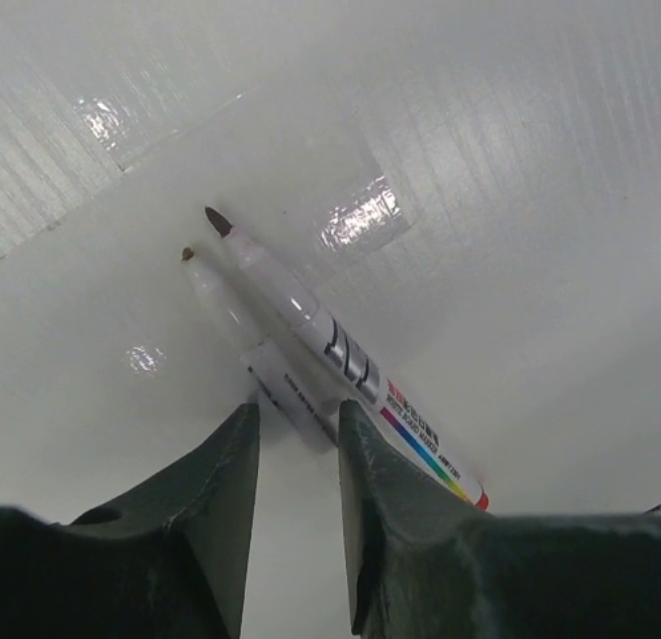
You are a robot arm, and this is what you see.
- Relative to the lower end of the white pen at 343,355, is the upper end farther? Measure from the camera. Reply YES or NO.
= NO
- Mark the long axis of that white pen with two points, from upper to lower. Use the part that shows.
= 207,207 and 484,509
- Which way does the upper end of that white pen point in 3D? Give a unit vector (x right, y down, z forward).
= [-0.60, -0.67, -0.43]
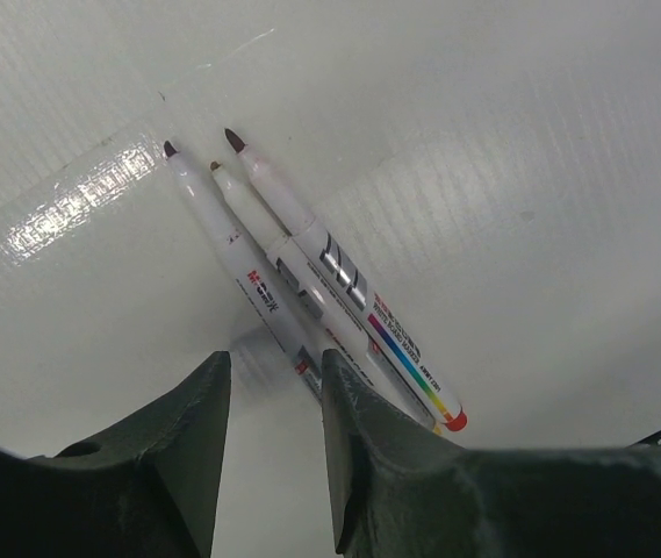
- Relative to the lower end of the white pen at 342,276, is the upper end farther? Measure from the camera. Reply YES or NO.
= NO
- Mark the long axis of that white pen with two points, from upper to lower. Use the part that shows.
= 227,129 and 461,429
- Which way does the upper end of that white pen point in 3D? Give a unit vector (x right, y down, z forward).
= [-0.58, -0.73, -0.36]
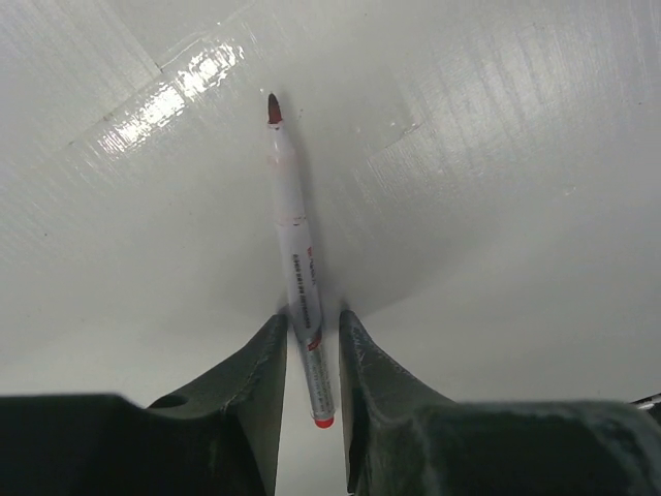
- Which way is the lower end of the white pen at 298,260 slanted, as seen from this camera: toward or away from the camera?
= away
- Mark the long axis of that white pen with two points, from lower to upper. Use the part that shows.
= 325,427 and 271,94
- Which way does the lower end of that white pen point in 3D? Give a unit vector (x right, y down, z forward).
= [0.10, 0.87, 0.49]
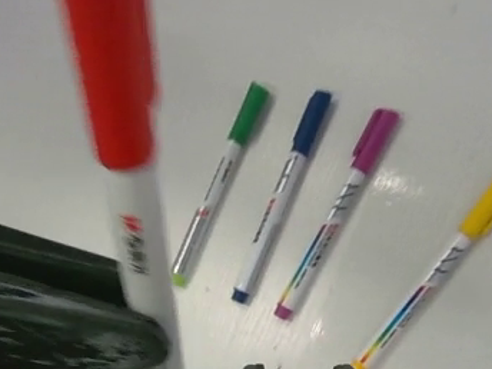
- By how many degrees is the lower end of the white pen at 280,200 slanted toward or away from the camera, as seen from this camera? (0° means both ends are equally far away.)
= 9° toward
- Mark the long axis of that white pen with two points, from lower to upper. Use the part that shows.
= 239,302 and 324,91
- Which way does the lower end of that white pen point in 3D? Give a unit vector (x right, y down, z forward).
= [-0.38, 0.91, -0.15]
